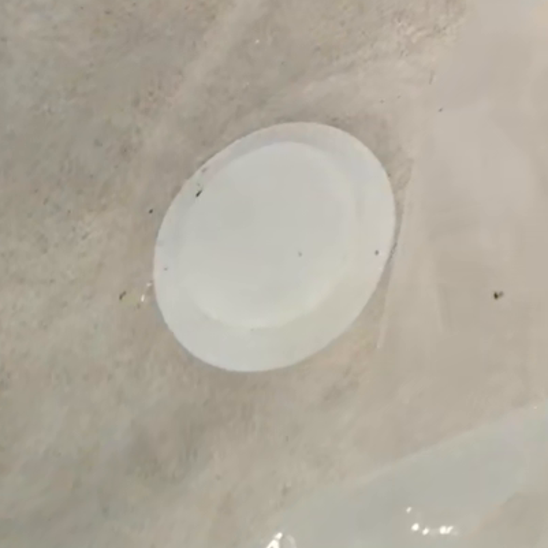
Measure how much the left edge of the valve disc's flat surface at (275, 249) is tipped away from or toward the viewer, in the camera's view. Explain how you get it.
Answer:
Normal (right, down, forward): x=-0.11, y=-0.17, z=-0.98
Result: 6 degrees away from the viewer.
